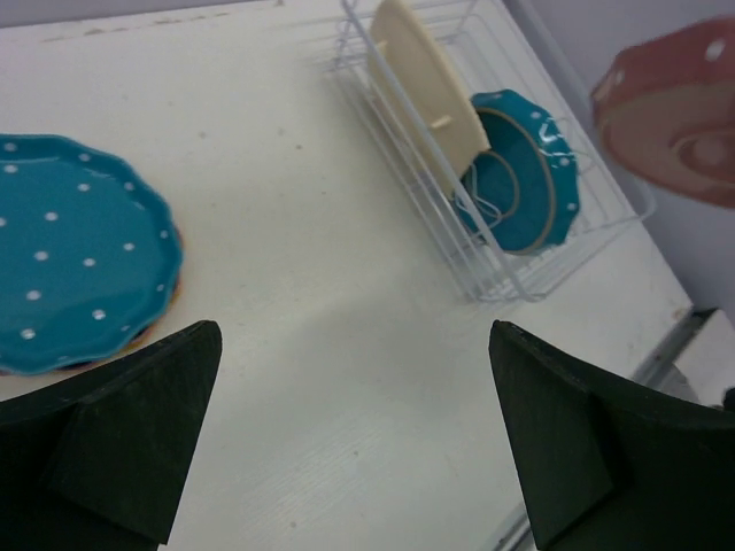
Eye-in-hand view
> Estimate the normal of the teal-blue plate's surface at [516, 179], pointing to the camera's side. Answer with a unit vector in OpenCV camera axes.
(-0.82, 0.38, -0.42)
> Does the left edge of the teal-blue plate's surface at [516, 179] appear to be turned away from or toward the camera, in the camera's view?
away
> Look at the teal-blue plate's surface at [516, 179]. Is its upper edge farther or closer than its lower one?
closer
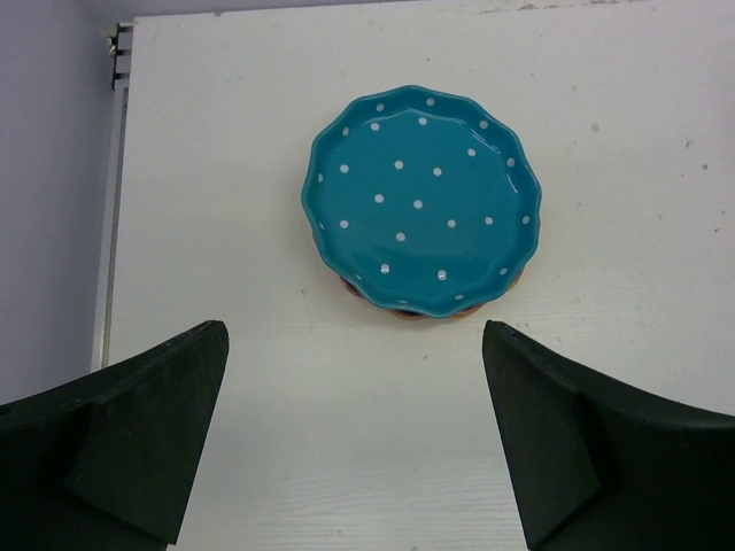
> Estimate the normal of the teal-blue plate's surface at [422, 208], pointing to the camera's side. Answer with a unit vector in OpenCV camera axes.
(0.10, -0.22, -0.97)
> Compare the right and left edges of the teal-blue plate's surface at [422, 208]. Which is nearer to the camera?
left
